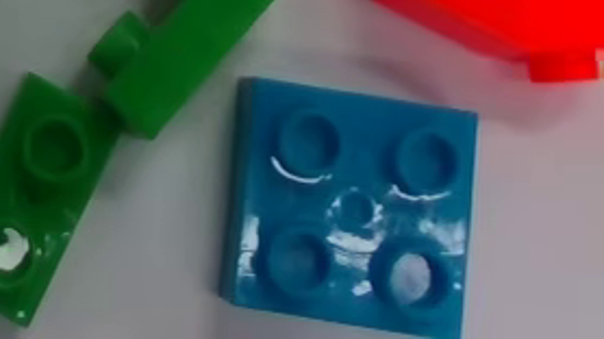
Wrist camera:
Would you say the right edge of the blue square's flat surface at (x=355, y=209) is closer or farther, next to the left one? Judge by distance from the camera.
Farther.
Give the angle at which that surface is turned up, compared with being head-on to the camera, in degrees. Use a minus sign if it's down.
-3
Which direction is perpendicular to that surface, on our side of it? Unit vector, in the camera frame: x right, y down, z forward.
x=0.21, y=0.03, z=-0.98
